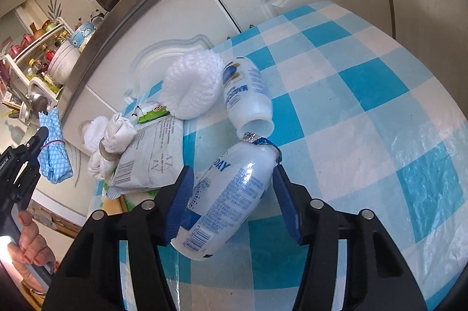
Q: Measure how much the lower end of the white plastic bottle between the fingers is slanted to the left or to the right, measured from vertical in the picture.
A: left by 32°
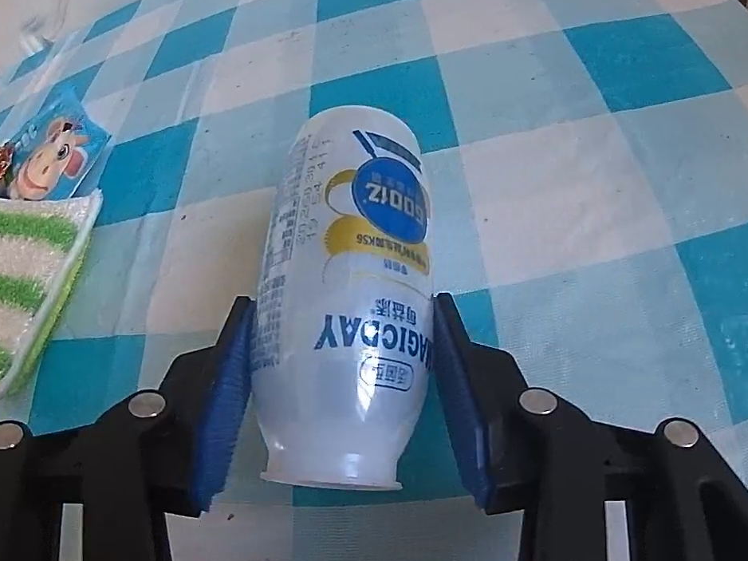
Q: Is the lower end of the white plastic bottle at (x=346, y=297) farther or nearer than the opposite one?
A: nearer
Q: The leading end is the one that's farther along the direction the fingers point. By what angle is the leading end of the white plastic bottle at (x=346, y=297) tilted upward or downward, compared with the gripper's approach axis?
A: up by 44°
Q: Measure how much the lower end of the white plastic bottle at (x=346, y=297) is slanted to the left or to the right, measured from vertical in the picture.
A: left by 4°
